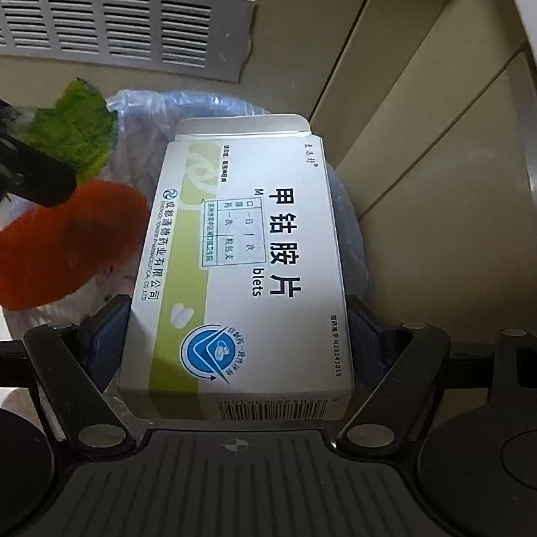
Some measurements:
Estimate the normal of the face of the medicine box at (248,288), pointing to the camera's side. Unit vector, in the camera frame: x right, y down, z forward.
x=-0.02, y=-0.60, z=-0.80
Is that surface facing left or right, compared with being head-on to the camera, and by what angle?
Left by 3 deg.
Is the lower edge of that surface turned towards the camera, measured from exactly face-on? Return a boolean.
True
